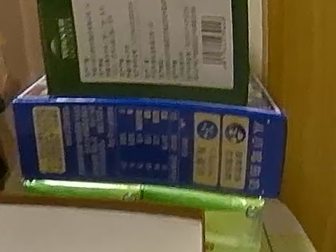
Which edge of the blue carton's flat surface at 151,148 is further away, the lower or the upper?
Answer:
lower
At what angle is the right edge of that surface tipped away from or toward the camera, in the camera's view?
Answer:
4° toward
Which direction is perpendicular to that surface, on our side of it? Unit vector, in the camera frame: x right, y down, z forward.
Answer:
(-0.03, 0.28, -0.96)
